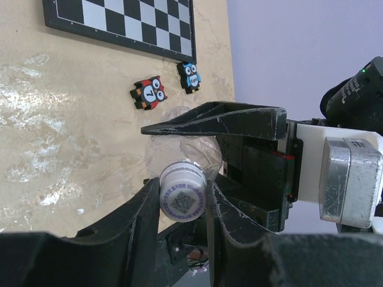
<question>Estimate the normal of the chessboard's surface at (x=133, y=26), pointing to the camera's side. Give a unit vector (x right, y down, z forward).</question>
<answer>x=0.78, y=0.00, z=-0.62</answer>
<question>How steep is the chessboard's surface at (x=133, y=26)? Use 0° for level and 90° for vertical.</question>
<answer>1 degree</answer>
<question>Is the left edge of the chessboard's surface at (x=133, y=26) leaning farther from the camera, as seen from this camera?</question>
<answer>no</answer>
